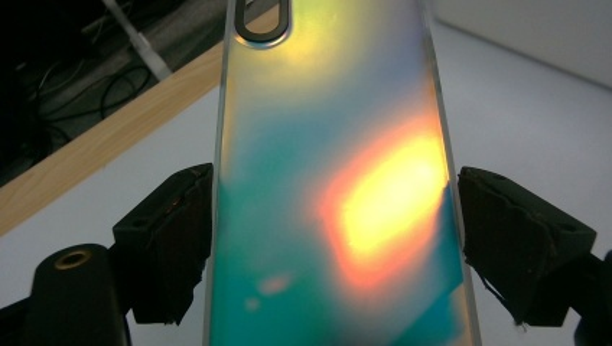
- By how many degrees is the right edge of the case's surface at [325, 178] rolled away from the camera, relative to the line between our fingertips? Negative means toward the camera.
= 0
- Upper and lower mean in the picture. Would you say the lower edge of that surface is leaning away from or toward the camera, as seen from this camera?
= toward
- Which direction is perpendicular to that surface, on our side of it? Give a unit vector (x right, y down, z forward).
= x=0.00, y=-0.24, z=-0.97
